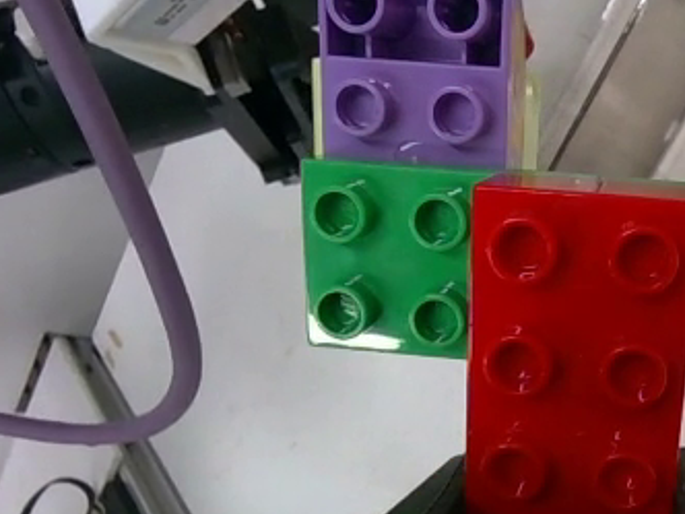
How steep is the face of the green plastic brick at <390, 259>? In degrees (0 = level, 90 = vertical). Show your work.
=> Normal (right, down, forward): (-0.37, 0.13, -0.92)
Up: (-0.80, -0.19, -0.56)
Result: 38°
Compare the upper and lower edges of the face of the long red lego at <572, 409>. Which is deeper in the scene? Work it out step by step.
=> Normal (right, down, forward): (-0.33, 0.13, -0.93)
Result: the lower edge
